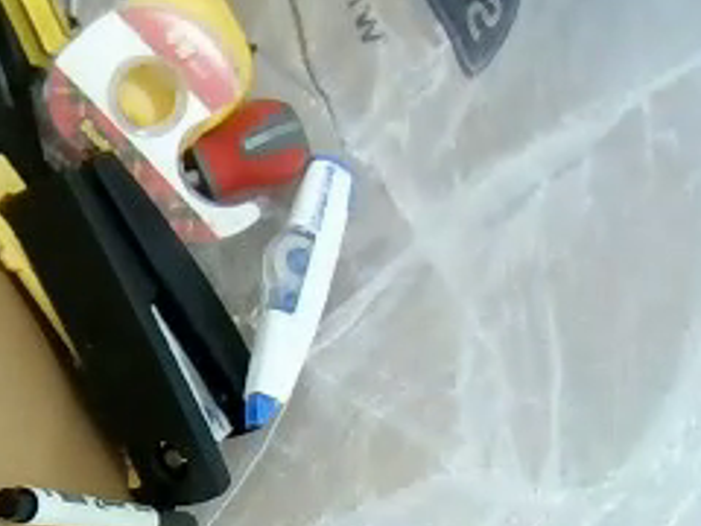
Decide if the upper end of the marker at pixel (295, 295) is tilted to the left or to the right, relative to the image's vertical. to the right
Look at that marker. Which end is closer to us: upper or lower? the lower end
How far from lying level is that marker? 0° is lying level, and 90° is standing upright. 3 deg
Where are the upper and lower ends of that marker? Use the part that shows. (334, 160) and (251, 429)
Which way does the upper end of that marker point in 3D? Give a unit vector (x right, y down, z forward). x=0.29, y=-0.93, z=0.23
